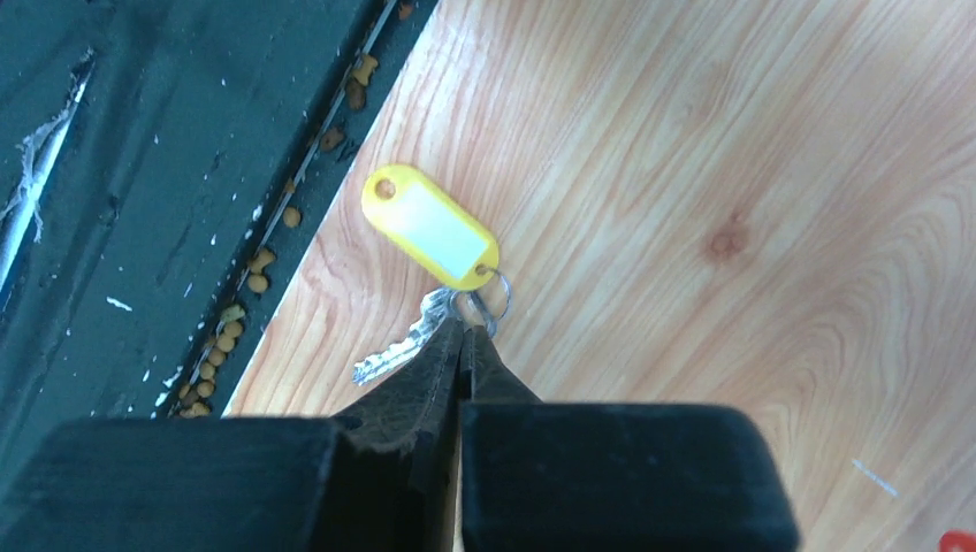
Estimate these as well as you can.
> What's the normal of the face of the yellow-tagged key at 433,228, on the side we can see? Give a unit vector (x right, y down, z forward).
x=-0.04, y=0.20, z=-0.98
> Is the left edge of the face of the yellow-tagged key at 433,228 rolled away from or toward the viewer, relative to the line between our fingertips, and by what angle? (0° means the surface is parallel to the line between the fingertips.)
Away by 2°.
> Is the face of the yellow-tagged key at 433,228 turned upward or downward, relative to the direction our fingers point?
Up.
